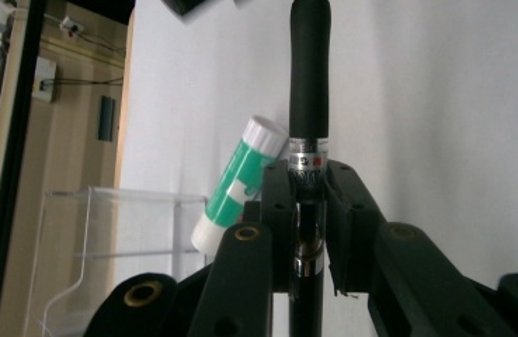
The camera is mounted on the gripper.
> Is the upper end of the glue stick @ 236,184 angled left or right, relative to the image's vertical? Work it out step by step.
Ends: upper 273,122; lower 198,250
Result: Right.
